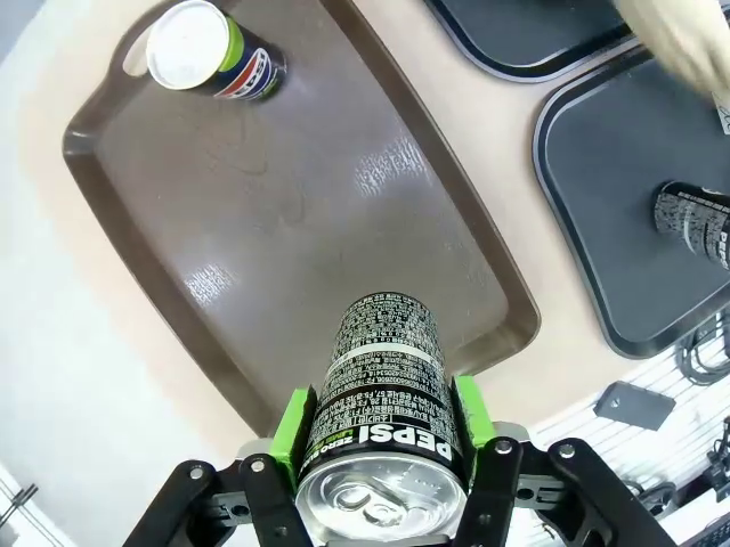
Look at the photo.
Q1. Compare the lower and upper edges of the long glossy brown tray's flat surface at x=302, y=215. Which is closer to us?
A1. upper

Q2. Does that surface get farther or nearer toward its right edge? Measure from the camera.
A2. nearer

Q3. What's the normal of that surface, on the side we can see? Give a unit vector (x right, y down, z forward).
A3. (-0.10, 0.33, -0.94)

